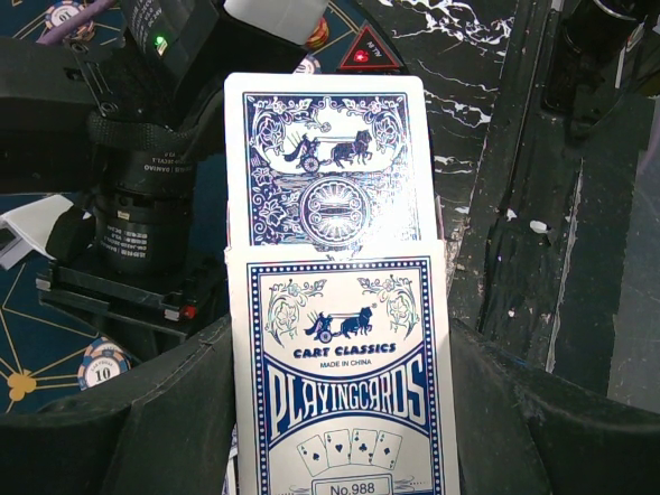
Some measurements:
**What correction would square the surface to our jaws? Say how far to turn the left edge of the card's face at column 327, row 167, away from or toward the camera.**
Turn it 9 degrees away from the camera

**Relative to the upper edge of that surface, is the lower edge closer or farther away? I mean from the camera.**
Closer

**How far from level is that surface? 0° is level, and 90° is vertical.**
9 degrees

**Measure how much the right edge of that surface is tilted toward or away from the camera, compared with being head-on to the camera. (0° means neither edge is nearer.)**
7 degrees away from the camera

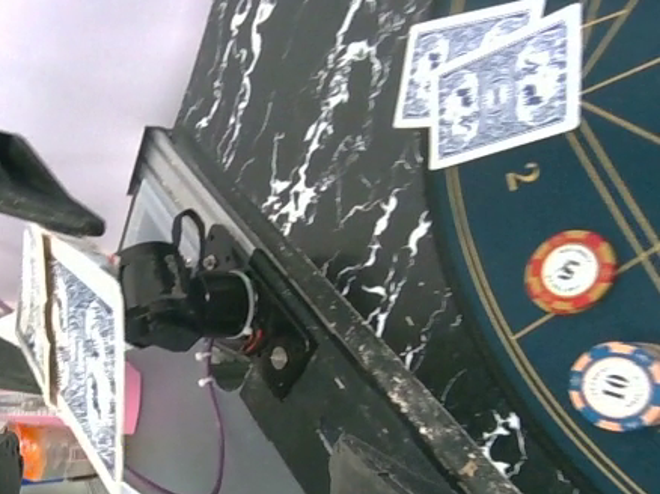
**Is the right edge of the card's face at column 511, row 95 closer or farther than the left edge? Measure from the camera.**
Closer

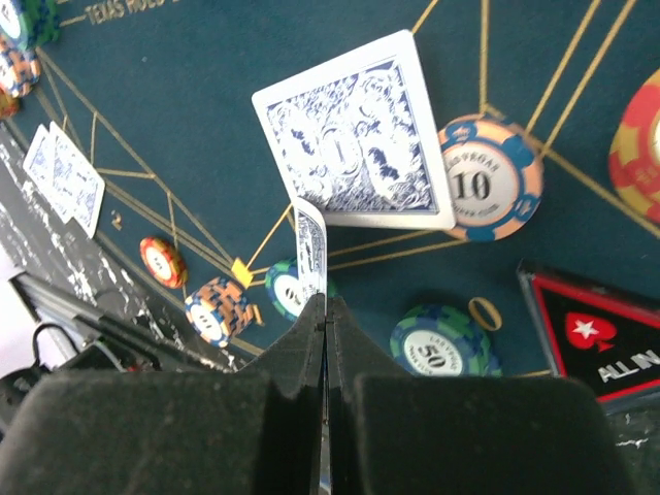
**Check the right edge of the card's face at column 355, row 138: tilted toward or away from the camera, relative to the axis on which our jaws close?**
Toward the camera

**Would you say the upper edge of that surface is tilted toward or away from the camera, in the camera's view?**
Toward the camera

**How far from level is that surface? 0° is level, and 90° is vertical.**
6 degrees

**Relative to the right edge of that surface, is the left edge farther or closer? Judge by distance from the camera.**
Farther

